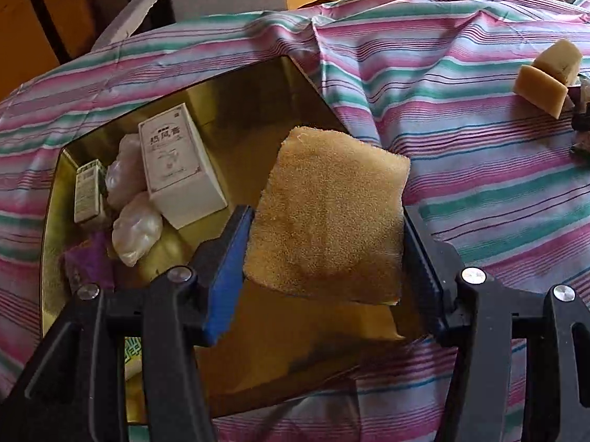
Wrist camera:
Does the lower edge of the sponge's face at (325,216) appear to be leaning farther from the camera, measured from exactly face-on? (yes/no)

no

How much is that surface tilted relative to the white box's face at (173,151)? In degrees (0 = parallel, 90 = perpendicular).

5°

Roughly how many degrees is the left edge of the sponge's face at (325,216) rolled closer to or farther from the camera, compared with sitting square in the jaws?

farther from the camera by 5°

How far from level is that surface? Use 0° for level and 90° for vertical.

7°

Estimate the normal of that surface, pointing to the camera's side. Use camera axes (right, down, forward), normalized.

(-0.15, -0.37, -0.92)

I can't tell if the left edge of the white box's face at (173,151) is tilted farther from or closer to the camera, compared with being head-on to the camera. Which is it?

farther from the camera

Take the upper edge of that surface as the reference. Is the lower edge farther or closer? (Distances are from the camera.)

closer

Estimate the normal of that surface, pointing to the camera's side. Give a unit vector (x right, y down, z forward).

(-0.14, -0.45, -0.88)

